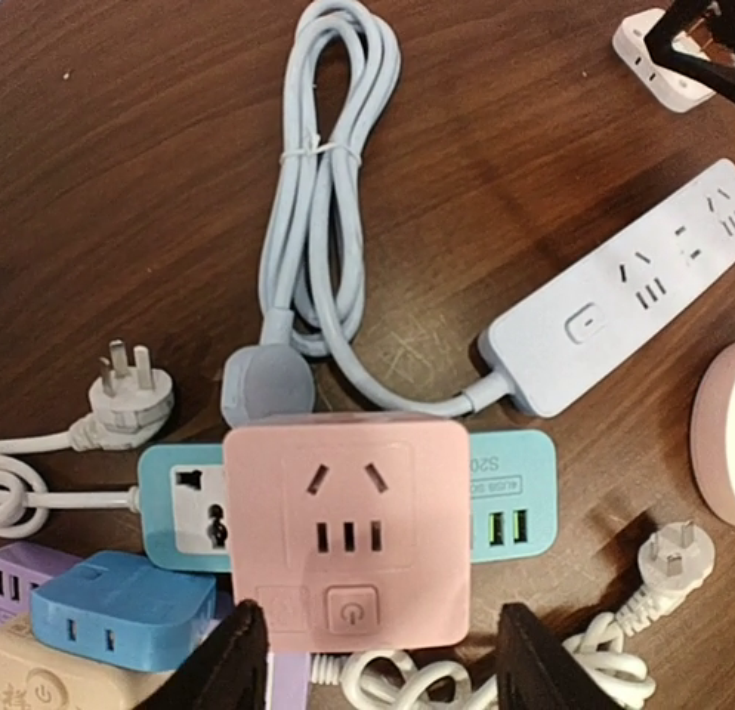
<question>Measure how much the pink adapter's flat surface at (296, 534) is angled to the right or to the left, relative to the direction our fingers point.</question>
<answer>Right by 4 degrees.</answer>
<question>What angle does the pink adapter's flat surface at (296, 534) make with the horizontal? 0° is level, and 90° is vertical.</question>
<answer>2 degrees.</answer>
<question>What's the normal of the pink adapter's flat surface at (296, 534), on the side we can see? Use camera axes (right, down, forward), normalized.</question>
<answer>x=0.03, y=-0.10, z=-0.99</answer>
